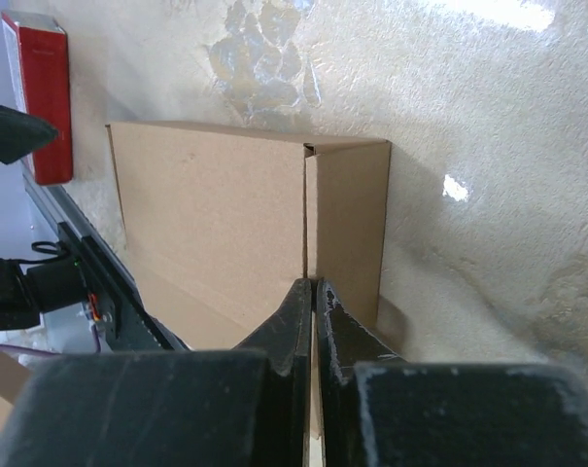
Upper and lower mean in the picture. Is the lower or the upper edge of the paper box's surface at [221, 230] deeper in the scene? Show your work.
Normal (right, down, forward): (-0.72, 0.25, -0.65)
Result: Lower.
